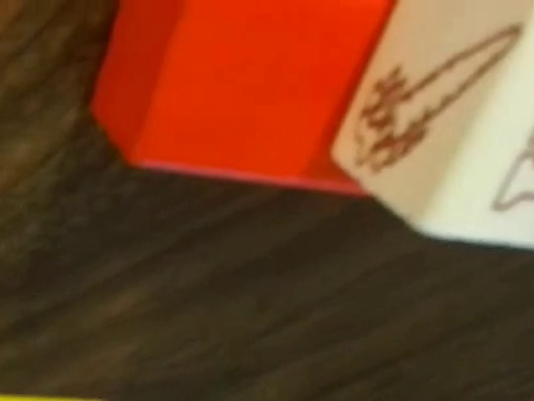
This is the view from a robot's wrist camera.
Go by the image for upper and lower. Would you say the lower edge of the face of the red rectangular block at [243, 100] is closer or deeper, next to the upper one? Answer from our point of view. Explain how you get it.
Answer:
Normal (right, down, forward): (0.36, 0.41, -0.84)
Result: Deeper
